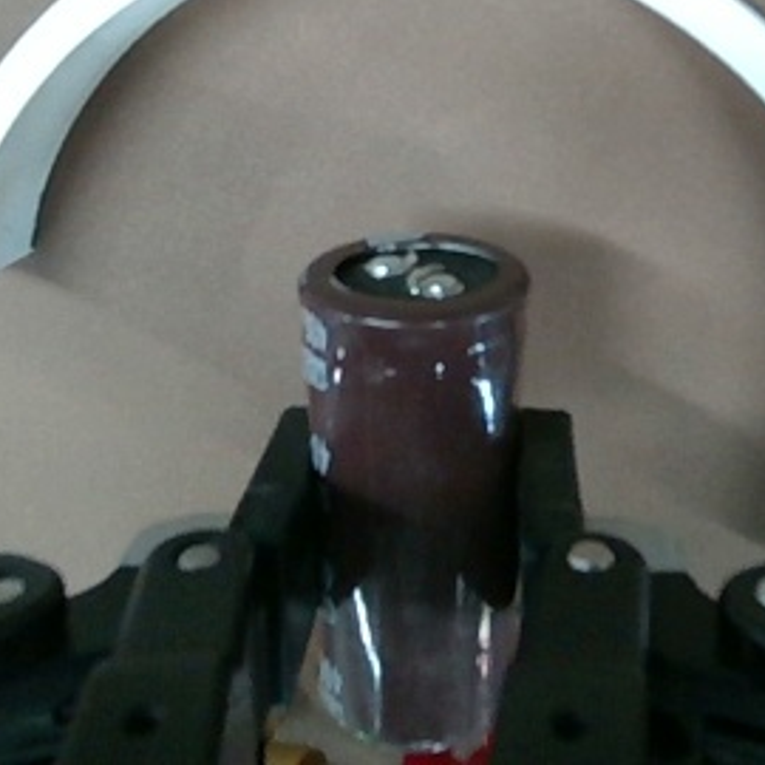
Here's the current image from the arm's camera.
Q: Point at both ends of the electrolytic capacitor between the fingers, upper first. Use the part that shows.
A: x=421, y=236 and x=409, y=756
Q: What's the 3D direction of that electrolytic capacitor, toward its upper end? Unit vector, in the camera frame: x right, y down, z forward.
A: x=0.01, y=-0.93, z=-0.37
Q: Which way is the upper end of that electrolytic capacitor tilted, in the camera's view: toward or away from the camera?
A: Toward.
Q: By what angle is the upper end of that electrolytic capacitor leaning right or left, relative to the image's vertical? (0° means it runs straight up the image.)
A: Right by 1 degree.
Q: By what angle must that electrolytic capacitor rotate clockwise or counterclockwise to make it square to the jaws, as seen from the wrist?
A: Turn it counterclockwise by 3 degrees.
